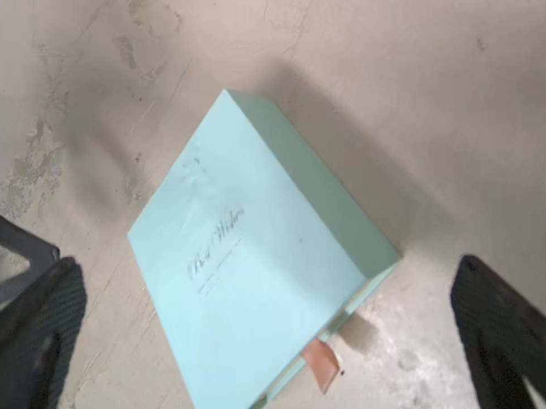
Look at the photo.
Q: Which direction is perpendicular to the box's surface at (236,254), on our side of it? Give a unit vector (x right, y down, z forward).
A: (-0.58, 0.03, -0.81)
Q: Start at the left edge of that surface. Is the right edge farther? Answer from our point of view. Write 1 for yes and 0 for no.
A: 0
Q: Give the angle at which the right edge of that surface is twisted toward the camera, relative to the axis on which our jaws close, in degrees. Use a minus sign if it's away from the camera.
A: 36
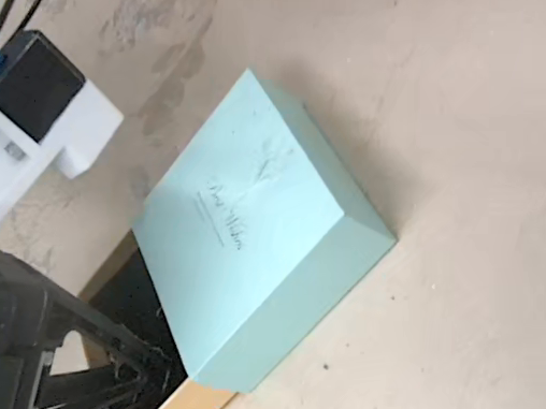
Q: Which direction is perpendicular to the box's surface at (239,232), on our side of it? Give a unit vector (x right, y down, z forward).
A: (-0.62, -0.31, -0.72)
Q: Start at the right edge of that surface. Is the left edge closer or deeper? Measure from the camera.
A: Deeper.
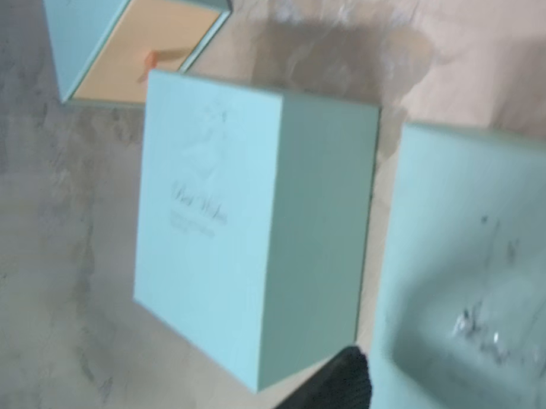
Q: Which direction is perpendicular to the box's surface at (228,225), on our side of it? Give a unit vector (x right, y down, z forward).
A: (-0.88, 0.09, -0.48)
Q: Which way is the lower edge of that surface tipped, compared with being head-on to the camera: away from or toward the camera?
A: Away from the camera.
